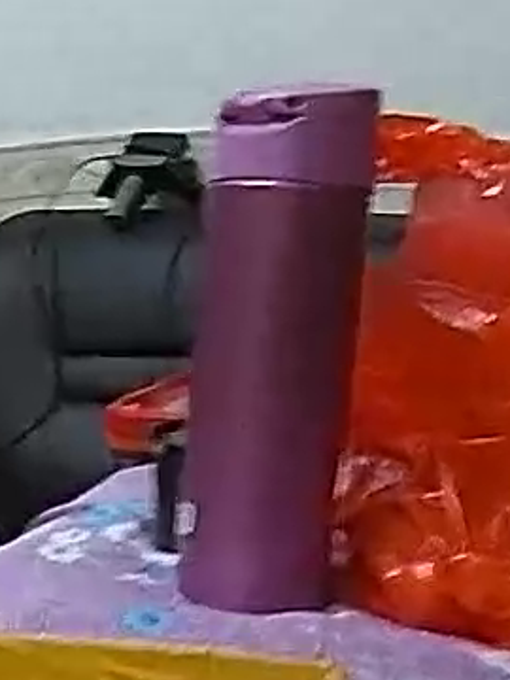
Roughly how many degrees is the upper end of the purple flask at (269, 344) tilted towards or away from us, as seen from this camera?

towards by 2 degrees

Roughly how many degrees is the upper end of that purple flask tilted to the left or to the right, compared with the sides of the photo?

right by 4 degrees

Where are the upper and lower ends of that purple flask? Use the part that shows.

(288, 80) and (254, 614)

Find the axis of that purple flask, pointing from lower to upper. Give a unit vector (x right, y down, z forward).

(0.05, -1.00, -0.04)

